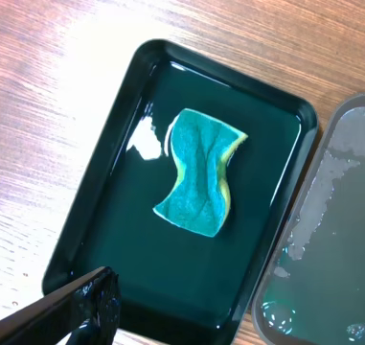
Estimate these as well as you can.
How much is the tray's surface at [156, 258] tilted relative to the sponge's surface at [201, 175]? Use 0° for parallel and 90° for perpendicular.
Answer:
2°
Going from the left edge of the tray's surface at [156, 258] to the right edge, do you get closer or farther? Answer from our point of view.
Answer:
Closer
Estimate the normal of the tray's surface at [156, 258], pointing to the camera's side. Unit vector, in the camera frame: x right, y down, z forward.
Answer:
(-0.17, 0.02, -0.99)
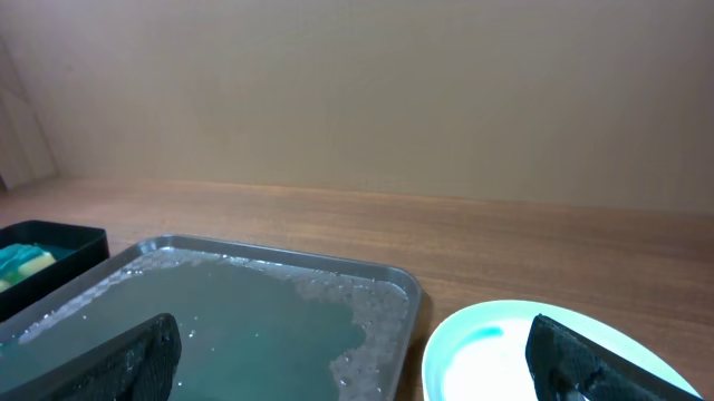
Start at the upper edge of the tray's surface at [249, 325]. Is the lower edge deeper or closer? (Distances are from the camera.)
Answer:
Closer
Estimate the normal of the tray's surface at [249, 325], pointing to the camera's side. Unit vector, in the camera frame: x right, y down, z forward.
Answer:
(-0.06, -0.91, -0.41)
